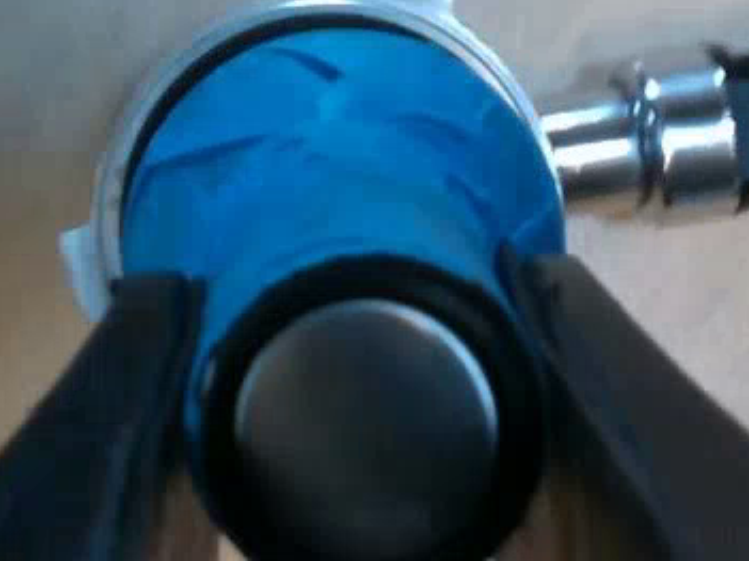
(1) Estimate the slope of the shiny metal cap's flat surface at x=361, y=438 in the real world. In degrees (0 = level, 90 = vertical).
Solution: 10°
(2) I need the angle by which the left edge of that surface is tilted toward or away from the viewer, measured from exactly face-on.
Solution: 0°
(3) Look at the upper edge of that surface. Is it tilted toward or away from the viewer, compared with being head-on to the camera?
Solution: toward
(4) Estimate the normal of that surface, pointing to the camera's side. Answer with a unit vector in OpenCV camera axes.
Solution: x=0.00, y=0.18, z=-0.98
